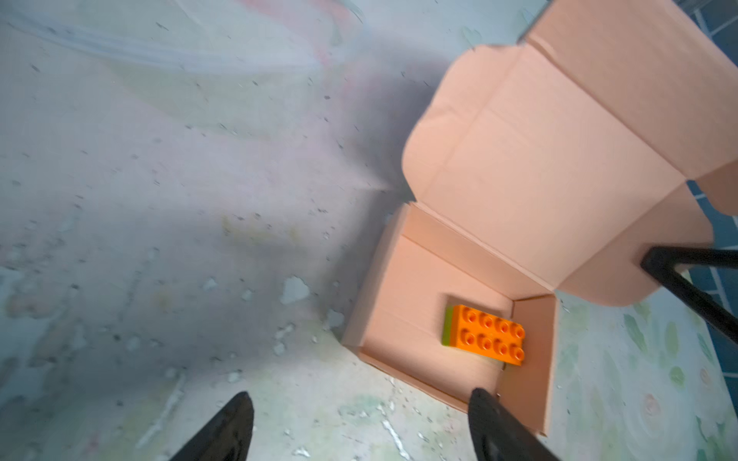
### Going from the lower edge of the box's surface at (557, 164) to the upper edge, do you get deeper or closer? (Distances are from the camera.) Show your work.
Normal (right, down, forward): x=-0.11, y=0.47, z=-0.88
Result: closer

